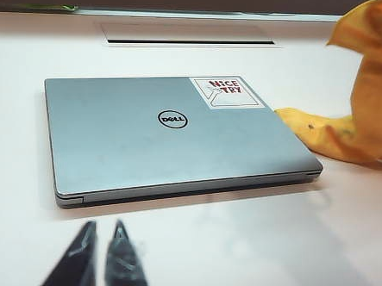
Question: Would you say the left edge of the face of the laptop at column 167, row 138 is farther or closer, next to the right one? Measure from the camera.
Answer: closer

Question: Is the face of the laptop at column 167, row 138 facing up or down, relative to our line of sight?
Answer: up

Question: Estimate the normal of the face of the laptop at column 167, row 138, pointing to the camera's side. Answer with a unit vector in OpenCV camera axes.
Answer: [0.21, -0.76, -0.61]

